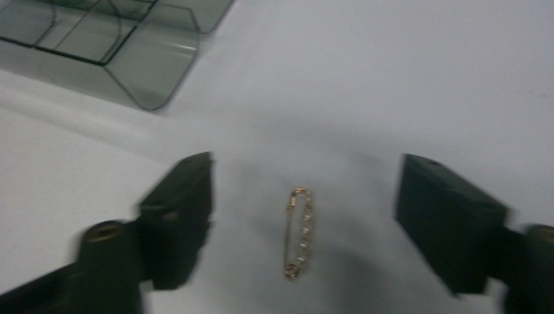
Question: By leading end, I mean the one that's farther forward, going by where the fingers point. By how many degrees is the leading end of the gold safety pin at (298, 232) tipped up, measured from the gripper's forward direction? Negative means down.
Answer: 48

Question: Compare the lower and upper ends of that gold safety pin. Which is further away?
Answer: Upper

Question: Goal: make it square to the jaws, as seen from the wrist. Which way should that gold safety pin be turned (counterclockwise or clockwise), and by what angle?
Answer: Turn it counterclockwise by 8 deg

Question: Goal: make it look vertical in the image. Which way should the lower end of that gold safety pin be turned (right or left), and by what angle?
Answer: Turn it right by 4 deg

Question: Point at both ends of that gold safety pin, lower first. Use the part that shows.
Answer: (295, 280) and (301, 187)

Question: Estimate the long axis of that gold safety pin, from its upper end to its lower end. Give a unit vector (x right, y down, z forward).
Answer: (-0.10, 0.91, -0.41)

